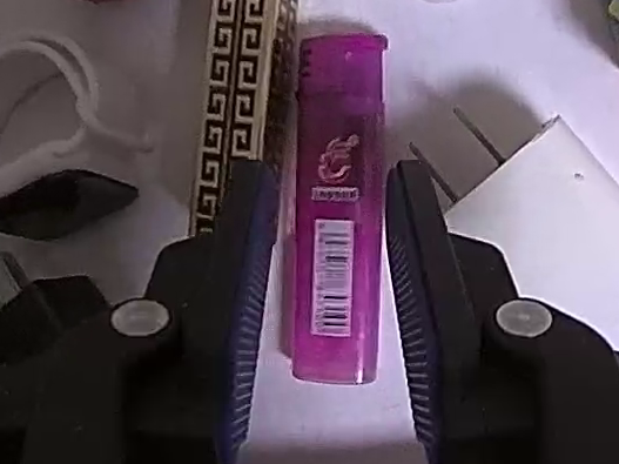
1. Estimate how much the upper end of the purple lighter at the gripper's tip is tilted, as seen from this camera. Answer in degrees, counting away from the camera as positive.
-5
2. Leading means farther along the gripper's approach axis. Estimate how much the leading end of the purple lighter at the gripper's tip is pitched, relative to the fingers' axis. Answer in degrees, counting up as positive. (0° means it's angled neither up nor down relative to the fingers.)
63
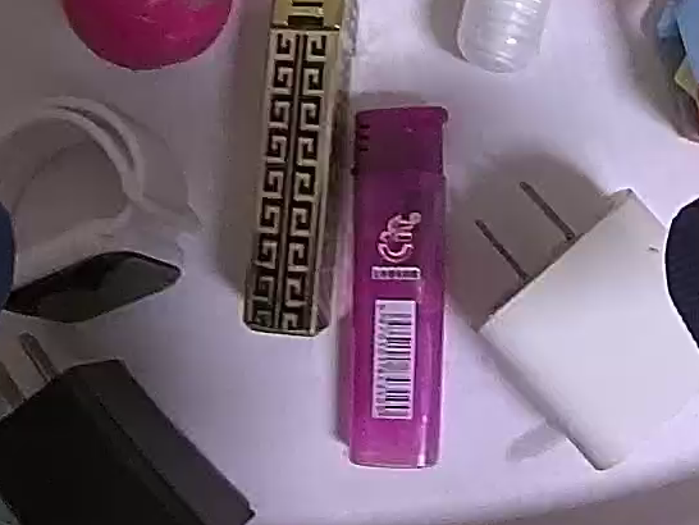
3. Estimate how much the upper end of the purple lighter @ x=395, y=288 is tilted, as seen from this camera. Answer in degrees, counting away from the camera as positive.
-5
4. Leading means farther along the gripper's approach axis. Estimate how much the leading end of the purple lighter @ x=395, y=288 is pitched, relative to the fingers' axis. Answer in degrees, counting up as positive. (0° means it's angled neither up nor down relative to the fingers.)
57
